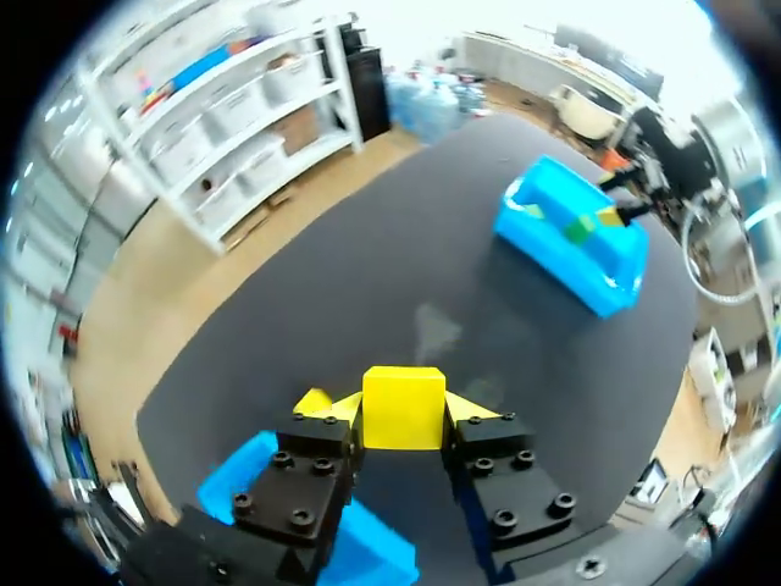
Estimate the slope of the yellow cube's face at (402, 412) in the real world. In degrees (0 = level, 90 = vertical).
14°.

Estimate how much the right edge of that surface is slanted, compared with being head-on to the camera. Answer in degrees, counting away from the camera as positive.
-2

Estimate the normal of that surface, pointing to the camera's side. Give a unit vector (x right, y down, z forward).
x=-0.07, y=-0.16, z=-0.98

